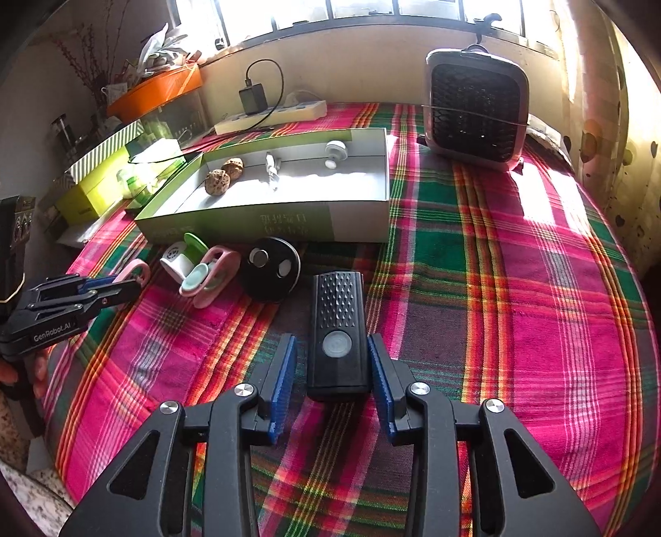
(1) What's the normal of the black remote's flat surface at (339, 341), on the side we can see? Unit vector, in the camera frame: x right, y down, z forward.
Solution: [-0.10, -0.66, -0.75]
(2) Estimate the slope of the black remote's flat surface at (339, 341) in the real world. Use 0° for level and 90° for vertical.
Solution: 2°.
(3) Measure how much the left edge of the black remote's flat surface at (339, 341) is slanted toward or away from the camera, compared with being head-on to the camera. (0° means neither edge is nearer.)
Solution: Away from the camera by 4°.
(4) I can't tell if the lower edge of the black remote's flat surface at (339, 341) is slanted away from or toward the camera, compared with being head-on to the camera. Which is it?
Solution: Toward the camera.
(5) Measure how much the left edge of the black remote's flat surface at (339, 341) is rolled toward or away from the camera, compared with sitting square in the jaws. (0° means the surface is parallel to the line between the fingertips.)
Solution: Away from the camera by 6°.
